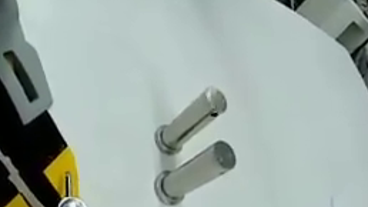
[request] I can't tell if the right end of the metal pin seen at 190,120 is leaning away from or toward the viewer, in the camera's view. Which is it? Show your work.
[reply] Ends: right 221,93; left 159,147
Axis, left to right (right, down, forward): (0.56, -0.53, -0.64)
Result: toward the viewer
